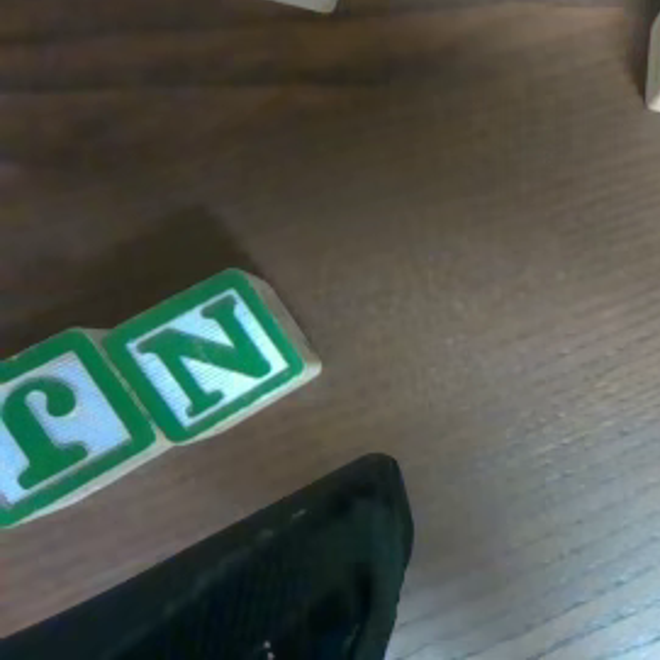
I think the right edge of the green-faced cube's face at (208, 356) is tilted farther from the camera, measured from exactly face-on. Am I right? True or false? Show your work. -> Normal (right, down, forward): (-0.12, -0.04, -0.99)
Result: False
